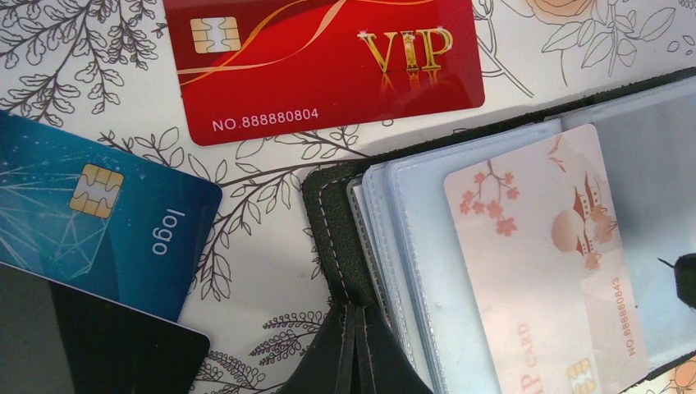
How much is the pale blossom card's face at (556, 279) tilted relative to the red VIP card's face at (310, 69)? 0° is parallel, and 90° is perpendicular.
1°
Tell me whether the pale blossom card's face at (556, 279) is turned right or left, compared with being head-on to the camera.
right
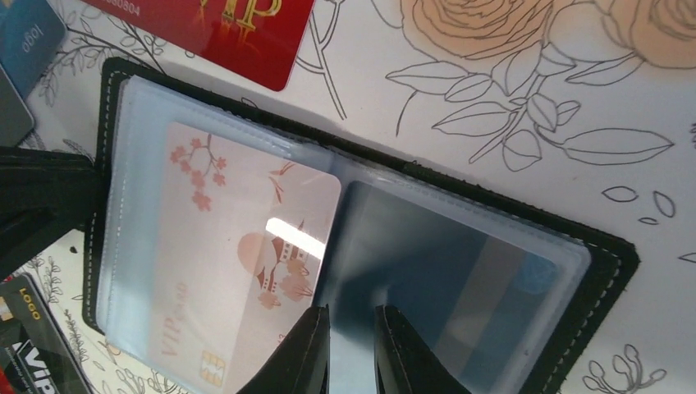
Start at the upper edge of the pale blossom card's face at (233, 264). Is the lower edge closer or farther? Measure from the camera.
farther
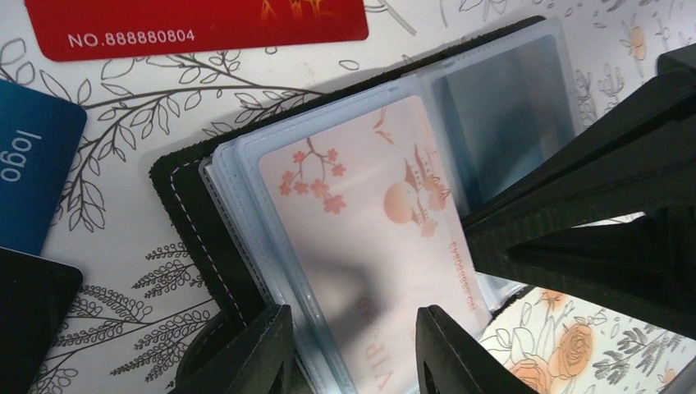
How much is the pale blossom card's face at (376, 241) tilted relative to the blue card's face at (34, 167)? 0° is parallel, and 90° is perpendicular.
0°
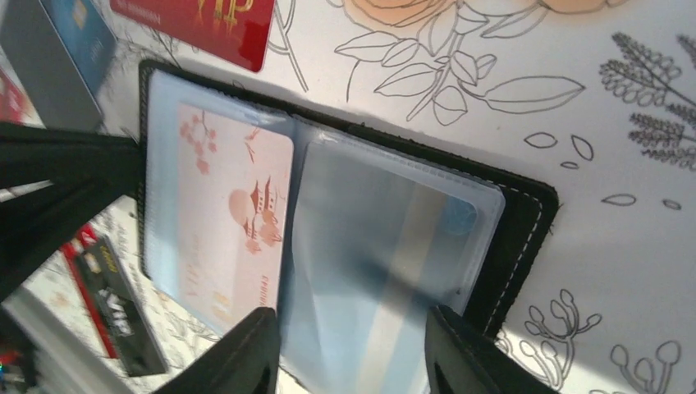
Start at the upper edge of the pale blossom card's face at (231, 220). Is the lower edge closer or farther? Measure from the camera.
farther
